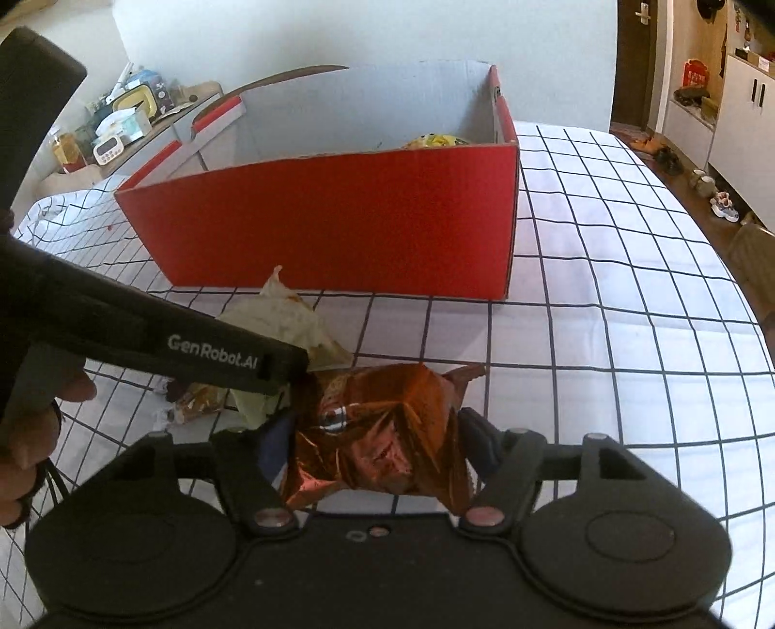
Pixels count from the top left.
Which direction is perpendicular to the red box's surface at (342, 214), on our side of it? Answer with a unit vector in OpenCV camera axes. (-0.19, 0.82, -0.55)
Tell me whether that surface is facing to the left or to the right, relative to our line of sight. left
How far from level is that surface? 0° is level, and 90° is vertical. 85 deg
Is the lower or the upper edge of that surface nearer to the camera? the upper edge
